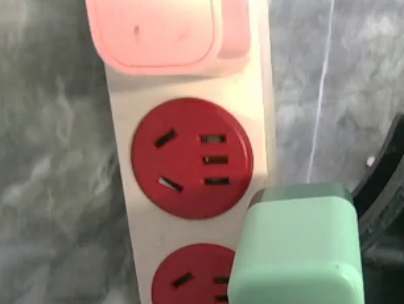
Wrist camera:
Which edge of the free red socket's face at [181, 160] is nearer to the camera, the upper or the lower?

Upper.

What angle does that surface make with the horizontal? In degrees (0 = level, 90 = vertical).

57°.

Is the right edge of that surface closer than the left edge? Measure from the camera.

Yes.

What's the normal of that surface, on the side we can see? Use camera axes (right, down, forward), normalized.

x=-0.26, y=0.19, z=-0.95

